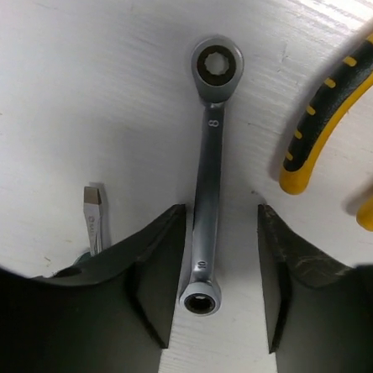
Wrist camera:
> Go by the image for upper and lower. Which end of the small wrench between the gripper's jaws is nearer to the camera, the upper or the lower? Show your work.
Ends: lower (198,315); upper (219,36)
Axis, upper to lower (right, down, forward): [-0.03, 0.87, 0.49]
Result: upper
